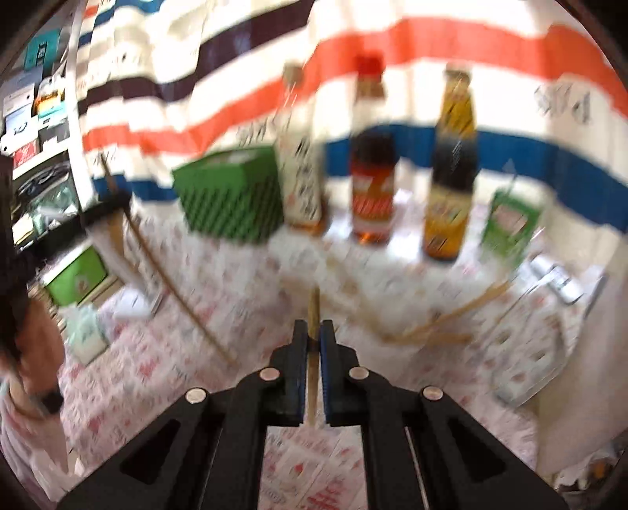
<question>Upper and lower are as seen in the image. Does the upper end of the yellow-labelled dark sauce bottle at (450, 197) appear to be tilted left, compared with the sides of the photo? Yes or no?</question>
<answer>no</answer>
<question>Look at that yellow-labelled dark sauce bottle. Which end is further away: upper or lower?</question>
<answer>lower</answer>
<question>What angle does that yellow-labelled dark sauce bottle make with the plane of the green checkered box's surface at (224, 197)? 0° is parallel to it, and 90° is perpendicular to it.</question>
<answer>5 degrees</answer>
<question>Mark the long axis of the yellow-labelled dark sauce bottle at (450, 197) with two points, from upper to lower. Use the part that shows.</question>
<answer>(456, 135) and (438, 259)</answer>
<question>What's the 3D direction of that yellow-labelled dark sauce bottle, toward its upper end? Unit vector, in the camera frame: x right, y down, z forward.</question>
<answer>x=-0.07, y=-0.85, z=-0.52</answer>
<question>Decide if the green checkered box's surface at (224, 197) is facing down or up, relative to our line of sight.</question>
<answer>down</answer>
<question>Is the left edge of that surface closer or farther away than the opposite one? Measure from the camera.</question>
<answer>farther away</answer>
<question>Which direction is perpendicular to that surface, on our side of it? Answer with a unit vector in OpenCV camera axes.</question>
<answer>x=-0.40, y=0.57, z=-0.72</answer>
